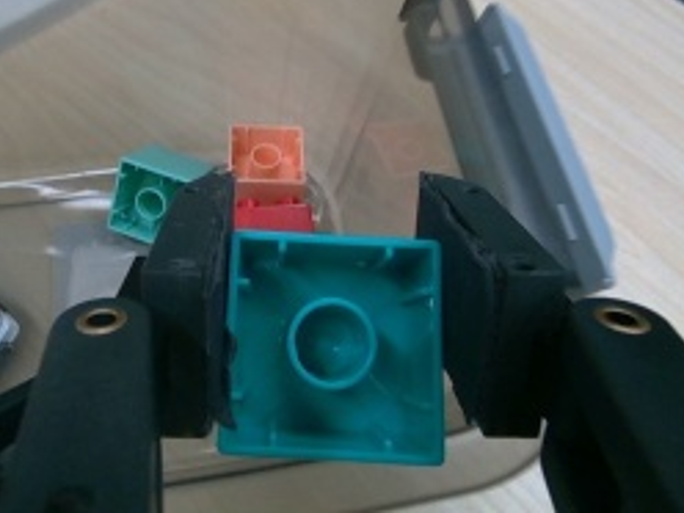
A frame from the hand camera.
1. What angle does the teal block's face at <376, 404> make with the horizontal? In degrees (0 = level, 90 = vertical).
14 degrees
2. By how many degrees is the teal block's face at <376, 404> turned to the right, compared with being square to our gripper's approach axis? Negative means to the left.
-1
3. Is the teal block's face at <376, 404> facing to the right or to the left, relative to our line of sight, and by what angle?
9 degrees to the right
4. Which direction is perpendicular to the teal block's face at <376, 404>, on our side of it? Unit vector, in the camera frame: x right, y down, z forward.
[0.10, -0.13, -0.99]
